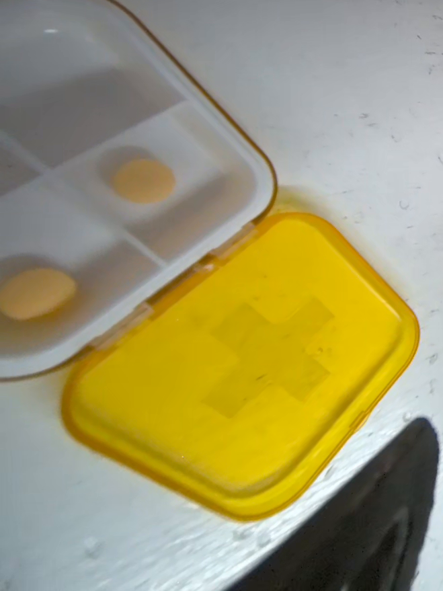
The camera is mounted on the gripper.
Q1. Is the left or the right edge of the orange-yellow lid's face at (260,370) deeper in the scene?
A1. right

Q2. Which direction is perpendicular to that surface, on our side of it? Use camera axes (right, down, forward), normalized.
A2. [0.21, 0.17, -0.96]

